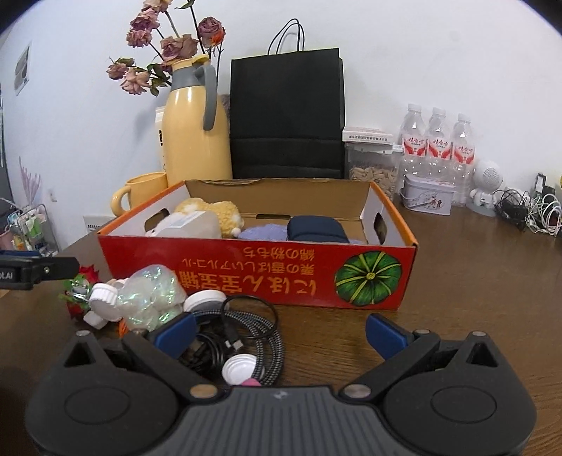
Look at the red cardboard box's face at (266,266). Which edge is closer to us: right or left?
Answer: right
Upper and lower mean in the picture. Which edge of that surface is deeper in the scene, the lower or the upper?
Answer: lower
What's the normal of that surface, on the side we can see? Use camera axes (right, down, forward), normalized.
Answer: x=-0.14, y=0.44, z=-0.88
